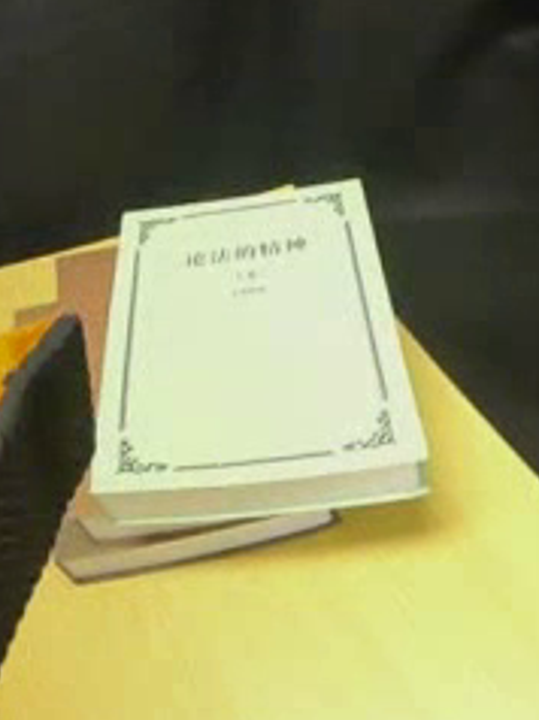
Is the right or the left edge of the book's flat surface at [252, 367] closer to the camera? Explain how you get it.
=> Normal (right, down, forward): x=-0.27, y=-0.64, z=-0.71
Result: right
